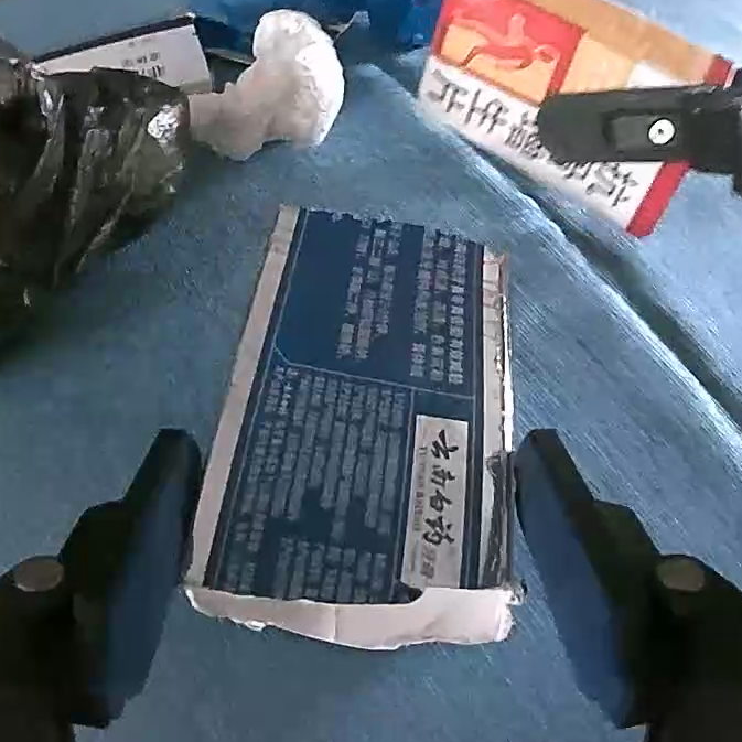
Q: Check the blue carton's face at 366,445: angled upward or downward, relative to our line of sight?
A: upward
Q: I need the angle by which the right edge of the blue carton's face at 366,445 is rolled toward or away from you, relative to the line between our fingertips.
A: away from me by 4°
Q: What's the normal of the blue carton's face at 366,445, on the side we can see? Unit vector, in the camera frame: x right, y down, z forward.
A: x=0.10, y=-0.57, z=-0.81
